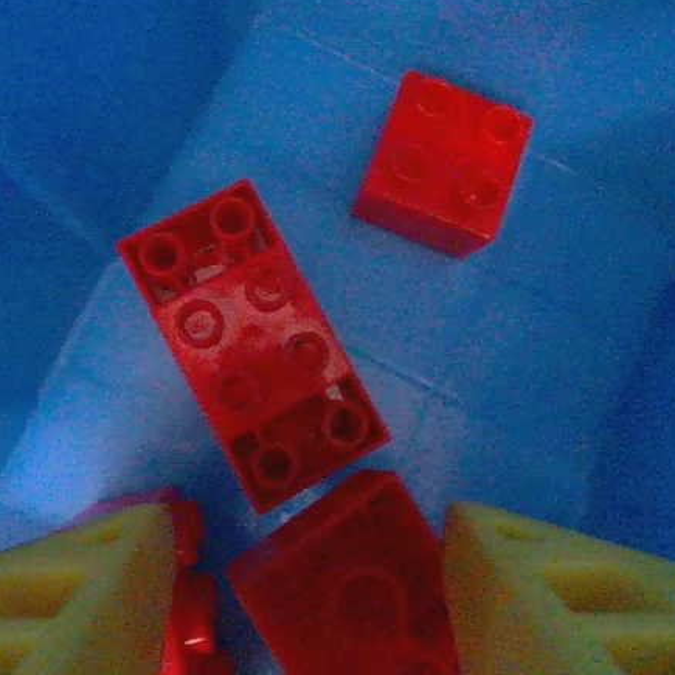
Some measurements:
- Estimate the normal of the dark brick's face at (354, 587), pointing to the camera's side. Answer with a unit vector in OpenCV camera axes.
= x=0.10, y=-0.18, z=-0.98
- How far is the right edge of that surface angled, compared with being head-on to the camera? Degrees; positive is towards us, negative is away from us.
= -7
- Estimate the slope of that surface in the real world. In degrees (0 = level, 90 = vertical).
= 5 deg
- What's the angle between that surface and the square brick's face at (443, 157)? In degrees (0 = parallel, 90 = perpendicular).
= 11 deg
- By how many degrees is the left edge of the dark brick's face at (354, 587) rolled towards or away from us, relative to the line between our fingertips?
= Towards by 3 deg
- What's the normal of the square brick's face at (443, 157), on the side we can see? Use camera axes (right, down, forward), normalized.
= x=0.04, y=0.01, z=-1.00
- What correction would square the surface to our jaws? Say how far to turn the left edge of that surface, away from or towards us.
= Turn it towards us by 1 deg
